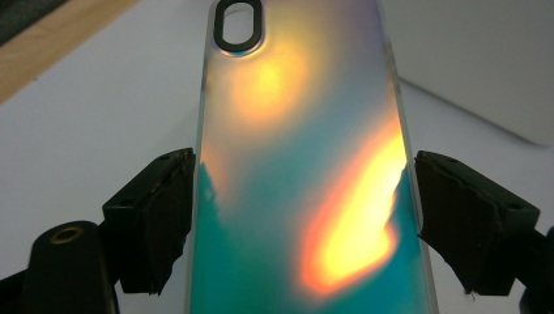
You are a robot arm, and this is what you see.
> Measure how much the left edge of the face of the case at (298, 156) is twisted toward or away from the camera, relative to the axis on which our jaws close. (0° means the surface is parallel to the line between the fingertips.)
2 deg away from the camera
